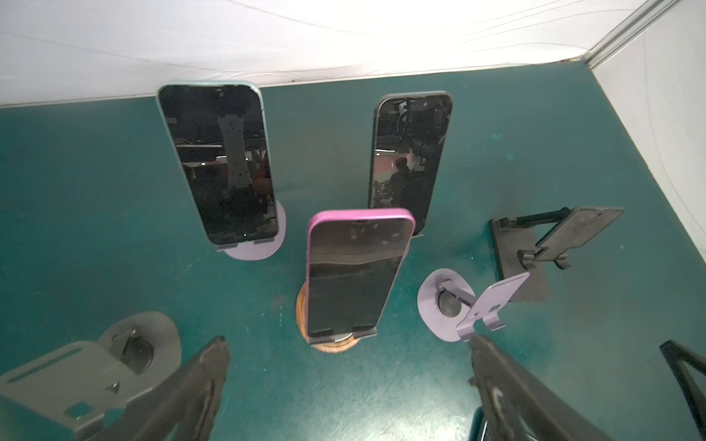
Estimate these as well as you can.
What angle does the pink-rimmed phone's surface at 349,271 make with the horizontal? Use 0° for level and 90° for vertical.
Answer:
58 degrees
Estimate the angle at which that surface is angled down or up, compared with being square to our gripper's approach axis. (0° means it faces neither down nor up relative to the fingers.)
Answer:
Down by 15 degrees
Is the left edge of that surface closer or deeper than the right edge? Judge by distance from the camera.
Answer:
Closer
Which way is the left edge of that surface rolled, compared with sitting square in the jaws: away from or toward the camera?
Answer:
Toward
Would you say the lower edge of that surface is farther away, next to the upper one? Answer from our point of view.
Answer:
Yes
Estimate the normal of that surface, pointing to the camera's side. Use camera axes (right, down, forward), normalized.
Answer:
(0.20, 0.67, -0.71)
